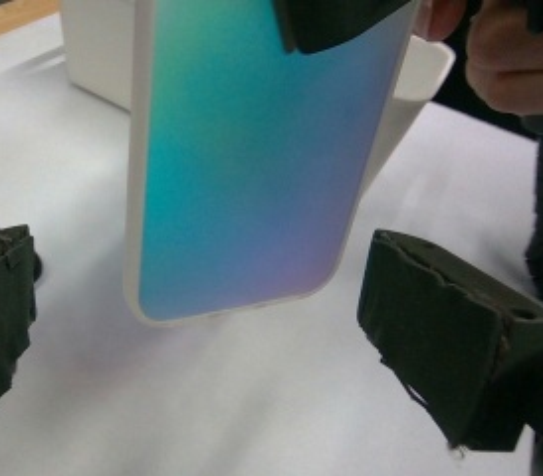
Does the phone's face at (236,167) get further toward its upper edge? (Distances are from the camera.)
no
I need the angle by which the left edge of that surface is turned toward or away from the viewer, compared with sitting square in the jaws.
21 deg toward the viewer
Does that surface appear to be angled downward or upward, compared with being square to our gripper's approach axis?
downward
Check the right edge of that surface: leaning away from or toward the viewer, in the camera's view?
away from the viewer
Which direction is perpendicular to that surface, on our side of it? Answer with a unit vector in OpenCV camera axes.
x=0.55, y=0.46, z=-0.70
